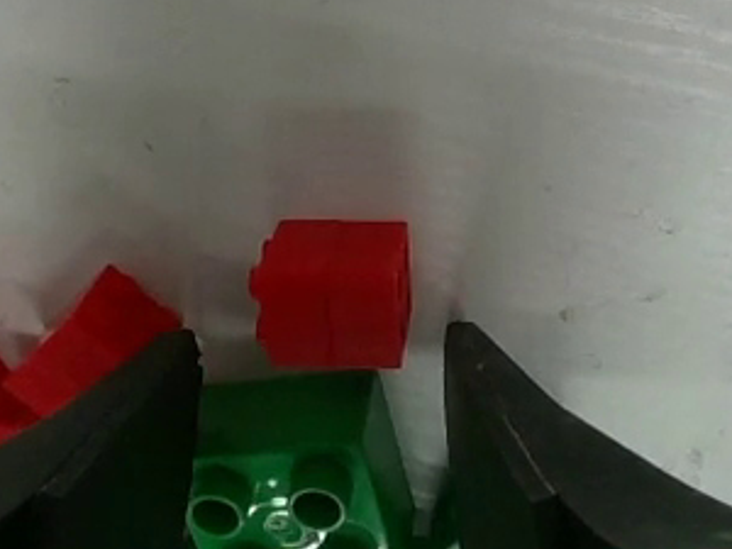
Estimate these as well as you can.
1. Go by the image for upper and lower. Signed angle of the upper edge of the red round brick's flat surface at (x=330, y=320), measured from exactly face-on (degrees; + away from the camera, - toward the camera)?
-33
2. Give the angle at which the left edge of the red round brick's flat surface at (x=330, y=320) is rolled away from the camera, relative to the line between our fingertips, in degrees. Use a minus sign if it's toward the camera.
9
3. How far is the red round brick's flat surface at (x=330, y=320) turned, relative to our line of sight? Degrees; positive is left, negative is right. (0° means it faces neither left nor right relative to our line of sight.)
12
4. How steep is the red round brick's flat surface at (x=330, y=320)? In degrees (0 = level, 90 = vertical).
1 degree
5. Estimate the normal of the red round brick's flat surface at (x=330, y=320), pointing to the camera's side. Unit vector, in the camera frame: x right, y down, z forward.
x=-0.14, y=0.50, z=-0.85
